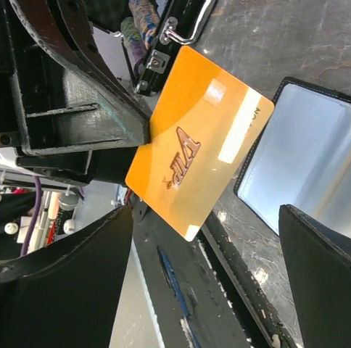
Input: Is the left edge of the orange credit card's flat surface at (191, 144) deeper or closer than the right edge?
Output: deeper
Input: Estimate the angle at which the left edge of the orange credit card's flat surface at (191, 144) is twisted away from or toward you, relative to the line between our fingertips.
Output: 30 degrees away from me
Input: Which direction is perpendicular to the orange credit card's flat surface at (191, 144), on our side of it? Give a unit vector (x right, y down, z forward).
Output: (-0.59, 0.15, -0.80)
